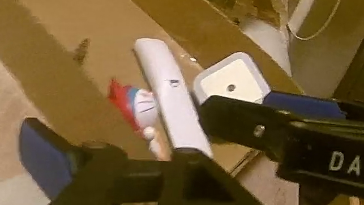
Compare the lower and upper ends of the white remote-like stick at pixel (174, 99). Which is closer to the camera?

lower

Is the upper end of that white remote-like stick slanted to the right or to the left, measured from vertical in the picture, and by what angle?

23° left

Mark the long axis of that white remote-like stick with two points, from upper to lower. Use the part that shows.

(145, 35) and (200, 164)

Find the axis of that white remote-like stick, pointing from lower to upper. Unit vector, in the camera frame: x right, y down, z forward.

(-0.38, -0.79, 0.48)

